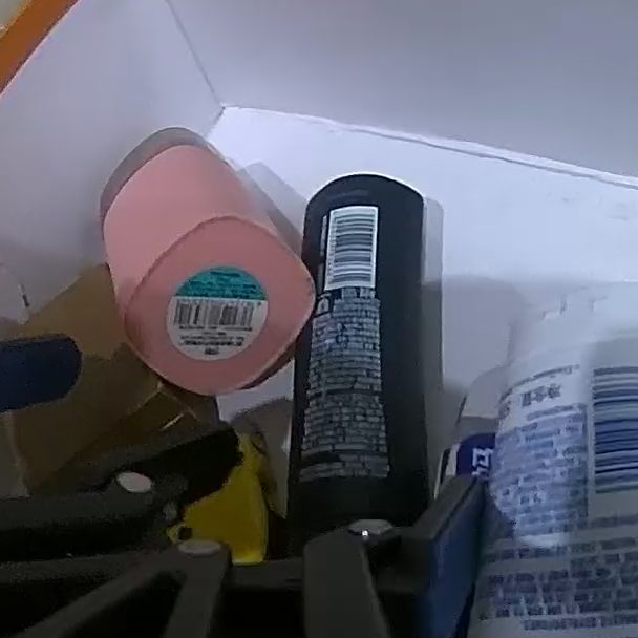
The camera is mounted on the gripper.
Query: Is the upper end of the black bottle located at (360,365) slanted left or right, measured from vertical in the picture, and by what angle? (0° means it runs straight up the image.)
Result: Right by 2°.
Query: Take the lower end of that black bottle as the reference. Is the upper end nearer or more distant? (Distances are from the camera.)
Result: More distant.
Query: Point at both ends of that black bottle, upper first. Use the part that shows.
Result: (370,174) and (359,557)
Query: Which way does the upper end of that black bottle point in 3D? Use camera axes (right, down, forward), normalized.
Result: (0.06, -0.90, 0.44)
